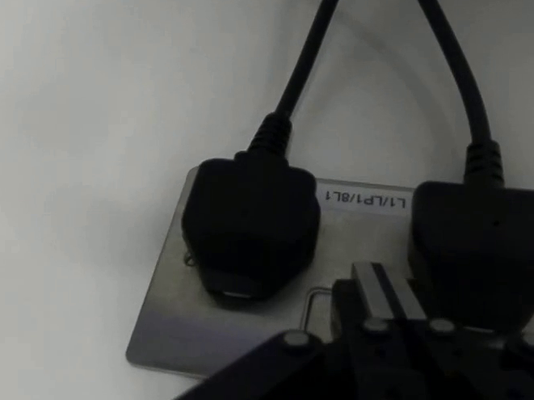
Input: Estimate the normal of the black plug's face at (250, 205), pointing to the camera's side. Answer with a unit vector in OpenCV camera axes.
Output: x=-0.02, y=-0.61, z=-0.79
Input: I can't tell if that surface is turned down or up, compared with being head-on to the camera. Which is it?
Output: Up
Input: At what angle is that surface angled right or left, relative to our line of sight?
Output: Left by 3 degrees
